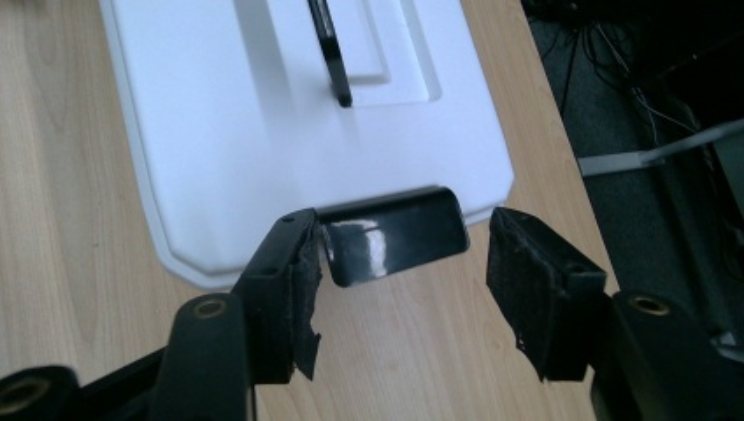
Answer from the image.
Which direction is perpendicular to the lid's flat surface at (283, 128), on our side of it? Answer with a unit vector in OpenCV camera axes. x=0.36, y=-0.22, z=-0.91
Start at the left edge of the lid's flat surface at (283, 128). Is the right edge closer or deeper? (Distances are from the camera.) Deeper
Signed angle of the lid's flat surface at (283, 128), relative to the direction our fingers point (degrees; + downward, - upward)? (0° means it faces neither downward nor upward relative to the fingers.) -31
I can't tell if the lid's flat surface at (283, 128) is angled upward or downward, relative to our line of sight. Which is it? Upward
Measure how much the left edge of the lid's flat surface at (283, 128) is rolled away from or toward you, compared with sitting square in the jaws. 20° toward me
